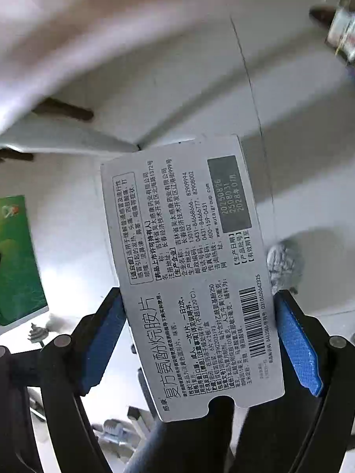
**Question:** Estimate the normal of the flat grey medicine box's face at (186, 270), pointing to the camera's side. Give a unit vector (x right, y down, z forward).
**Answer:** [-0.03, -0.01, -1.00]

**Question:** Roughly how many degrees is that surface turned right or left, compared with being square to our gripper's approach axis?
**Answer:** 4 degrees right.

